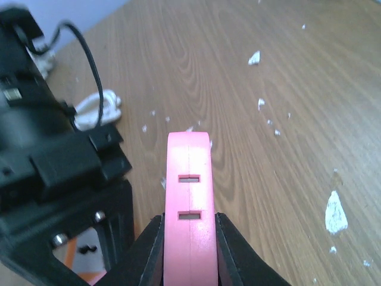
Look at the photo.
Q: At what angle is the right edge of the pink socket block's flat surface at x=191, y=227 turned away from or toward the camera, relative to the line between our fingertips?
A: 2 degrees away from the camera
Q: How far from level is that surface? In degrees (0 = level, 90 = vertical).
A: 26 degrees
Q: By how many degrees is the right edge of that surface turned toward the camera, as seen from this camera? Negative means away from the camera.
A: -1
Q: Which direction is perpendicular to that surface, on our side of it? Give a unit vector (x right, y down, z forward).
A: x=0.02, y=-0.44, z=-0.90
